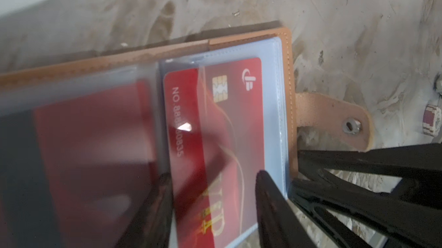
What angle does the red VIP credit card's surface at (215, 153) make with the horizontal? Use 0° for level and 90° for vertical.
1 degree
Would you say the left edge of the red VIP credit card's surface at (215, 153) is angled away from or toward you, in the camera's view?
toward
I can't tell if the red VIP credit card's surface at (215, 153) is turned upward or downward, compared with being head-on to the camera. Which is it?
down
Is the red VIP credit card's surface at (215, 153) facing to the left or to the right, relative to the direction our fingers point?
right
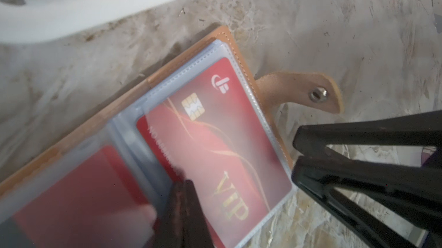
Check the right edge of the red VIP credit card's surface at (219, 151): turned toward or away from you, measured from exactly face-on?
away
